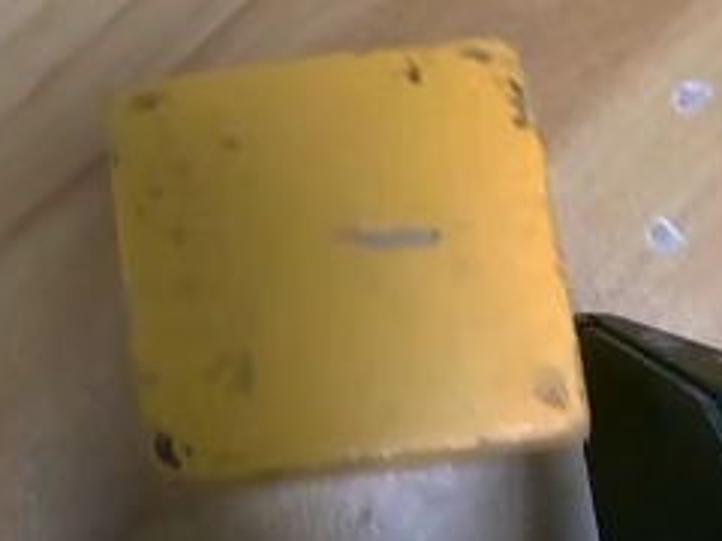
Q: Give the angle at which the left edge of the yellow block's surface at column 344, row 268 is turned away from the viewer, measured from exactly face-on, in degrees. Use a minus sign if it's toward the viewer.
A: -1
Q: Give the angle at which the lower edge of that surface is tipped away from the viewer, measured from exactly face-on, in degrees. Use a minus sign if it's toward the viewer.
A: -10
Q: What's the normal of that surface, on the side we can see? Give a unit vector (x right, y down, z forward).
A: (0.03, -0.18, -0.98)
